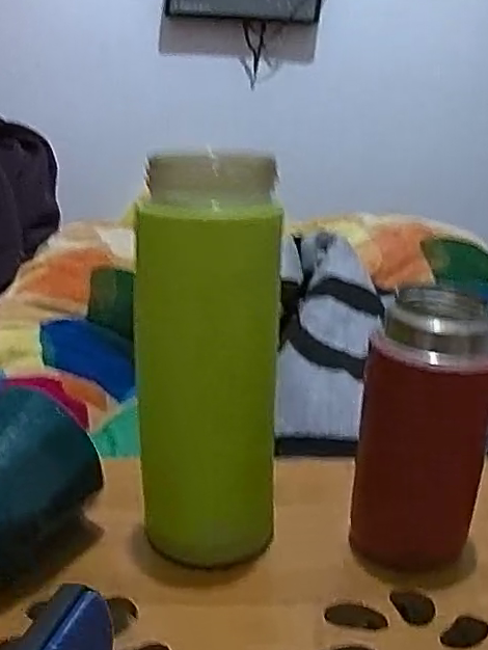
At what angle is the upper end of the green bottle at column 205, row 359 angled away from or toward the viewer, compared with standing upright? away from the viewer by 1 degree
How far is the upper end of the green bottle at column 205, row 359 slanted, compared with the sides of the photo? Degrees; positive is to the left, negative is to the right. -1
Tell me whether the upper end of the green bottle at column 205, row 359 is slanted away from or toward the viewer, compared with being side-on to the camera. toward the viewer
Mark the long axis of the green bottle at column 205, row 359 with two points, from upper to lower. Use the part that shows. column 216, row 153 and column 206, row 566
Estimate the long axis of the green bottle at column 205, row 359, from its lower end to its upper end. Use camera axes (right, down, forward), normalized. x=0.05, y=-0.95, z=-0.31
